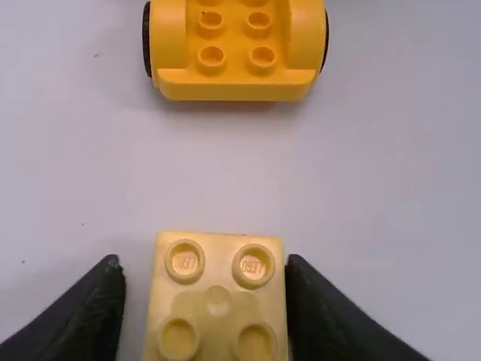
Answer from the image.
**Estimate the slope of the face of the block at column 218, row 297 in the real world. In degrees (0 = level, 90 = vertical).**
4 degrees

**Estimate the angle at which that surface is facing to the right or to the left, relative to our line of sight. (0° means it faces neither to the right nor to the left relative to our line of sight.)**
0 degrees

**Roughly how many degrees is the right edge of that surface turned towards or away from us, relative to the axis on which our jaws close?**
towards us by 2 degrees

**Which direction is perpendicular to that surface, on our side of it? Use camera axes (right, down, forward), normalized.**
x=0.06, y=-0.35, z=-0.93

